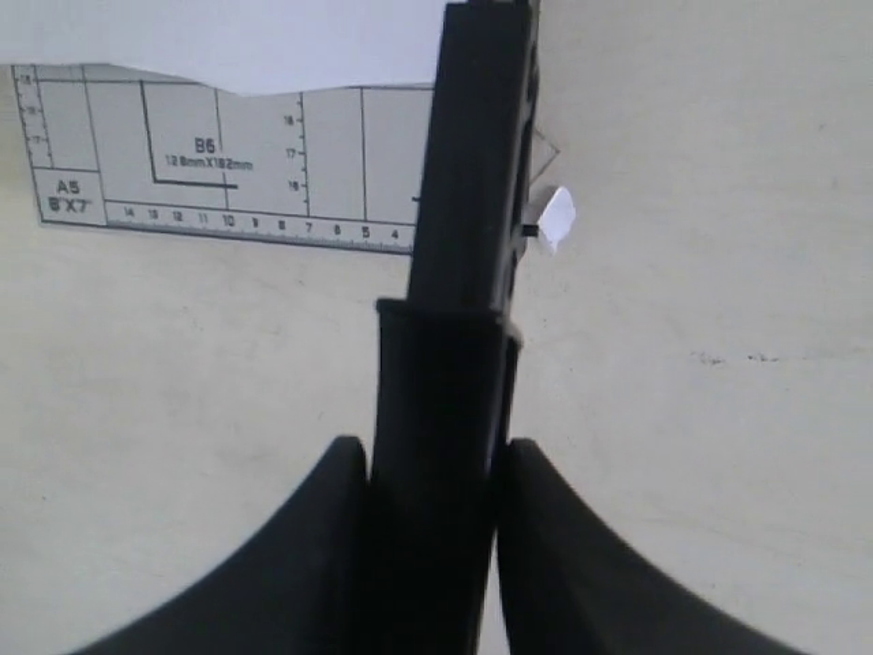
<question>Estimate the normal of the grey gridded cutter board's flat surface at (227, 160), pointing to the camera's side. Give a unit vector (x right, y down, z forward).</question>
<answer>[-0.28, 0.37, -0.88]</answer>
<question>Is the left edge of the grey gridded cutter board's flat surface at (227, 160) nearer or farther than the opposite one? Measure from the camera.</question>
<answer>farther</answer>
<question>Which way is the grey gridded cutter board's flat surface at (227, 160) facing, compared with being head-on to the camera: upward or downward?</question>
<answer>down</answer>
